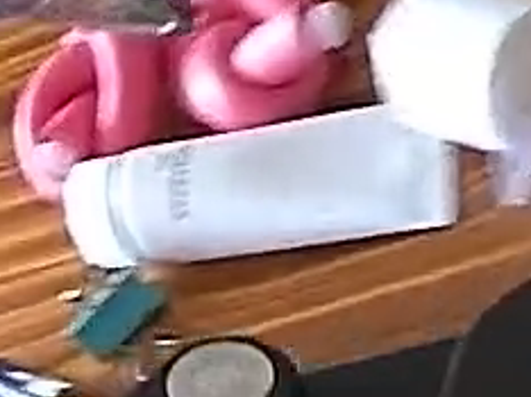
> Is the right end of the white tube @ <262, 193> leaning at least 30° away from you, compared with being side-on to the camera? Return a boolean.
false
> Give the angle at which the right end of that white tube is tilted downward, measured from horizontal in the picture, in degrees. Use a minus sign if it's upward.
-10
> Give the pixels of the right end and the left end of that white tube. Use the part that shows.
<460, 156> and <64, 223>
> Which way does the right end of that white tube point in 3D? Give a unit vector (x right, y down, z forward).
x=0.95, y=-0.20, z=-0.25
